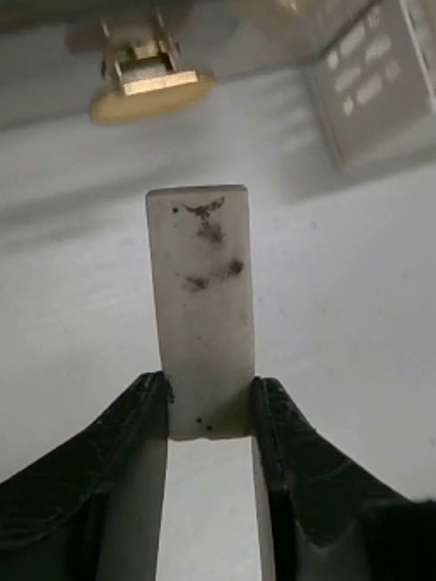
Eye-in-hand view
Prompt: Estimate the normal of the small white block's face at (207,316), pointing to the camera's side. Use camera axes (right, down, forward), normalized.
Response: x=0.01, y=0.25, z=-0.97

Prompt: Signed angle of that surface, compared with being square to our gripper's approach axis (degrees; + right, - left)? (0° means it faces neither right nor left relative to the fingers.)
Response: 2

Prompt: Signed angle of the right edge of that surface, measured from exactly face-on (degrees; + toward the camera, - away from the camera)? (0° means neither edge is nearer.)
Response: 0

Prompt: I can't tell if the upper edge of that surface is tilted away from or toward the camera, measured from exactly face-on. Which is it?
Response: Toward the camera.

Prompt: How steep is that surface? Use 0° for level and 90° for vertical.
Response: 25 degrees.

